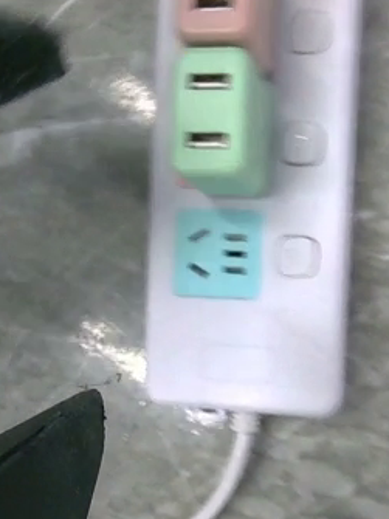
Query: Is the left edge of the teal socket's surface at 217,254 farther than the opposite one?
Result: Yes
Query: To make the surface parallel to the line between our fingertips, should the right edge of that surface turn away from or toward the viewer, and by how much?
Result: Turn it away from the viewer by 8°
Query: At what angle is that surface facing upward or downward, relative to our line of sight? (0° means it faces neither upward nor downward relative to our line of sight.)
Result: Upward by 5°
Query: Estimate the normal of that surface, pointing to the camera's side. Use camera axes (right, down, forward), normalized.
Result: [-0.29, -0.08, -0.95]
